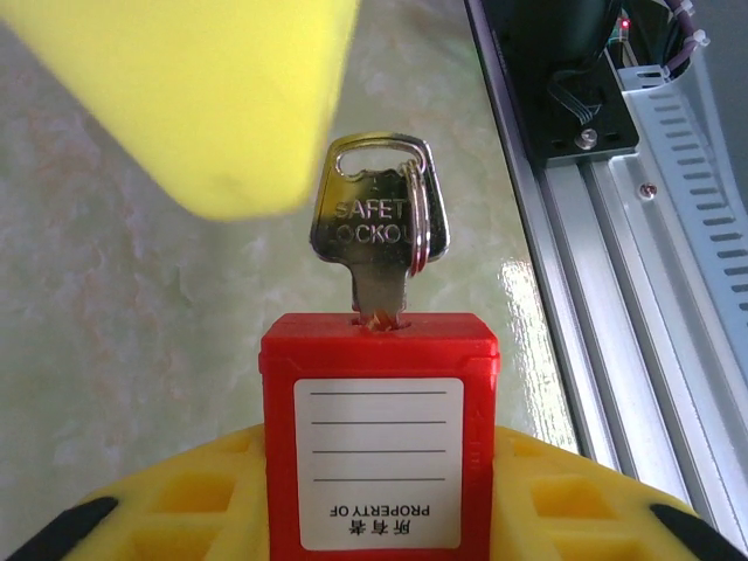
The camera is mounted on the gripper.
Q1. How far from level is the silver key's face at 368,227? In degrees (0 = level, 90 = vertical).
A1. 28 deg

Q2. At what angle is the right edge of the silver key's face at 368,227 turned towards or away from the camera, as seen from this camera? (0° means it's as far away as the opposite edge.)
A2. Towards the camera by 1 deg

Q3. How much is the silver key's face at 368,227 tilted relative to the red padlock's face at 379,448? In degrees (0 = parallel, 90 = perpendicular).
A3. 1 deg

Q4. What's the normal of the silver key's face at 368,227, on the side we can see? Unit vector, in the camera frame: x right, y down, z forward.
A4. [0.00, 0.11, -0.99]

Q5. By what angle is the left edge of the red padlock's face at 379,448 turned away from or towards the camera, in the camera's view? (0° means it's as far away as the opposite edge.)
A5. Towards the camera by 2 deg

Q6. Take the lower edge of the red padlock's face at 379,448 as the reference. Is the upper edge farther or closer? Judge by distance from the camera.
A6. Closer

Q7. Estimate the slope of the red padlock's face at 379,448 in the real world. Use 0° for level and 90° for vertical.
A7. 28 deg

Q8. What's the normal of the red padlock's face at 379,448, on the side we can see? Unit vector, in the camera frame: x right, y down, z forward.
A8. [0.01, 0.11, -0.99]

